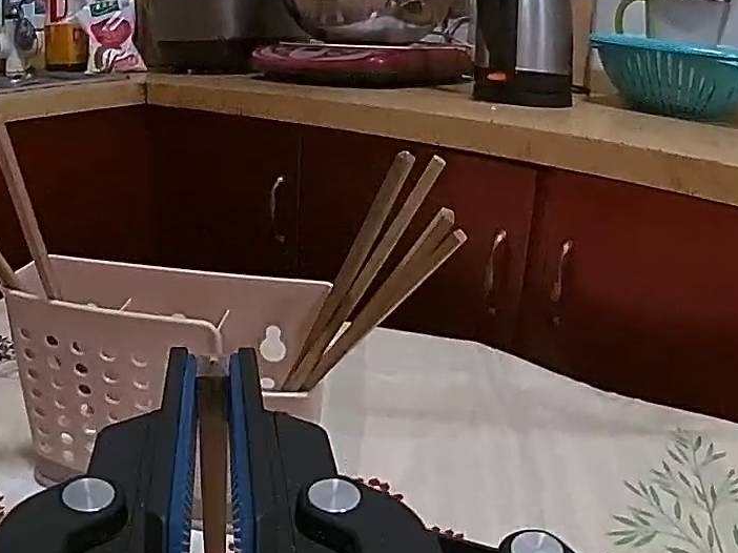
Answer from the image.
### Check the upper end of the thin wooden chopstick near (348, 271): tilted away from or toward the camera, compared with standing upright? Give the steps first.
Ends: upper (410, 152); lower (283, 388)
Axis, lower to upper (right, down, forward): x=0.40, y=-0.70, z=-0.59
Up: x=0.06, y=-0.93, z=-0.37
Result: Toward the camera

